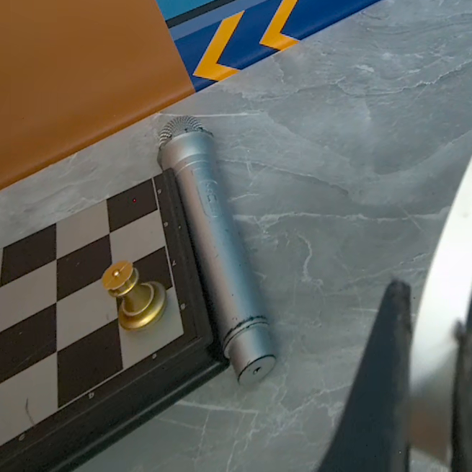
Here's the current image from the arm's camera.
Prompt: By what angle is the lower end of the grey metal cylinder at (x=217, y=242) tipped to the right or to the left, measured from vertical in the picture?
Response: 16 degrees to the right

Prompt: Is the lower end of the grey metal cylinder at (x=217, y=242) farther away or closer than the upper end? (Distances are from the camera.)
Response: Closer

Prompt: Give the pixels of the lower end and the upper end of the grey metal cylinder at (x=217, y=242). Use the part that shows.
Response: (x=258, y=380) and (x=180, y=116)

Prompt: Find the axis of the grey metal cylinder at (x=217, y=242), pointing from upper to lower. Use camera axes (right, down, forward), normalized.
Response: [0.31, 0.76, -0.57]

